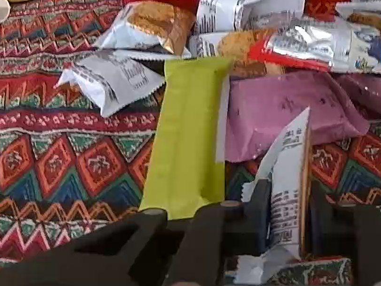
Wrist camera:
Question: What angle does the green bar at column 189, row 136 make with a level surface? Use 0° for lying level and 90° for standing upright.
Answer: 6°

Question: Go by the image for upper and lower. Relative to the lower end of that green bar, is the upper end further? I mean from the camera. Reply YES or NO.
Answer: YES

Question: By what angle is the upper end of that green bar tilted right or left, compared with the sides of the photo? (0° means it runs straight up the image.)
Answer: 8° right

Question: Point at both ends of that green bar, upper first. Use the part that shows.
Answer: column 203, row 51 and column 179, row 221

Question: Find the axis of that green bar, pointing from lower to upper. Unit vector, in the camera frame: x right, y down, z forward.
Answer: (0.11, -0.78, 0.62)

